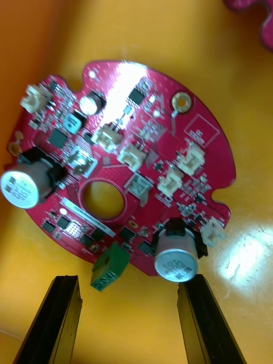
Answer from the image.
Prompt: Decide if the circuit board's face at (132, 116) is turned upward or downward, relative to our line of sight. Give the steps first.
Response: Normal (right, down, forward): x=-0.16, y=0.43, z=-0.89
Result: Downward

